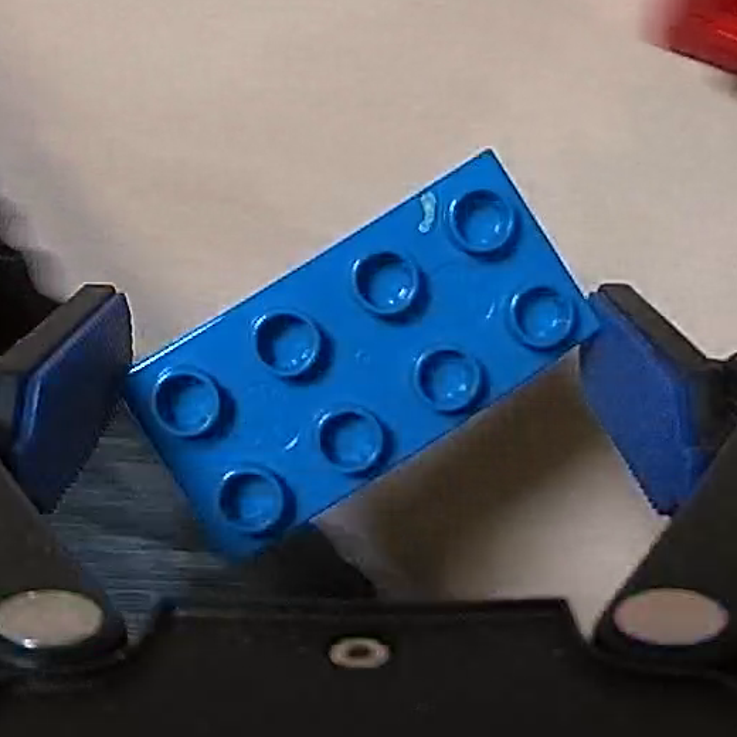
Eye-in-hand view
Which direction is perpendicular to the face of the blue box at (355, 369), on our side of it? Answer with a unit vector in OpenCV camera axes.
[0.09, 0.02, -1.00]
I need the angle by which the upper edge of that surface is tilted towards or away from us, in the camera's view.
towards by 1°
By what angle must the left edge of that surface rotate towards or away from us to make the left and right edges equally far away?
turn it away from us by 5°
